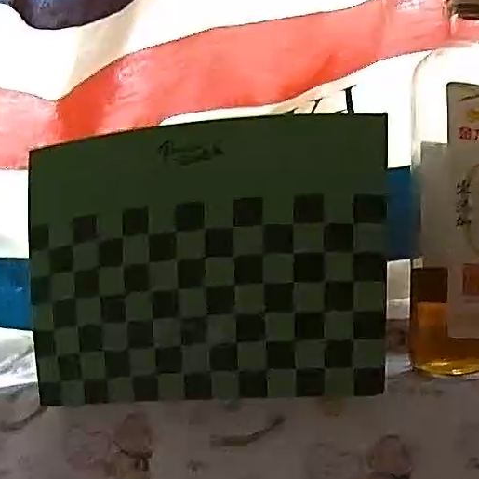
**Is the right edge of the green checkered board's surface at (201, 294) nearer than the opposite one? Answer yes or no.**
Yes.

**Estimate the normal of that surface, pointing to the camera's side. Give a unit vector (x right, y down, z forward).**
(-0.16, -0.04, -0.99)

